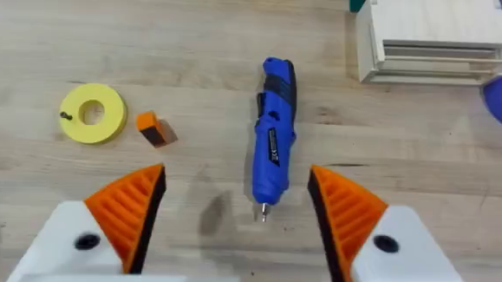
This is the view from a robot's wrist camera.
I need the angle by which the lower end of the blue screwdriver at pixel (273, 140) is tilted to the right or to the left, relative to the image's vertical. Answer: 6 degrees left
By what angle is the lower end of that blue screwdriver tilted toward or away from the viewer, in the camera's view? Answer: 18 degrees toward
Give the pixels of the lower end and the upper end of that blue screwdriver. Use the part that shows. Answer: (265, 221) and (282, 58)
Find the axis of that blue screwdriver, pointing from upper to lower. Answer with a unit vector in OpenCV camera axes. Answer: [-0.12, 0.95, -0.29]
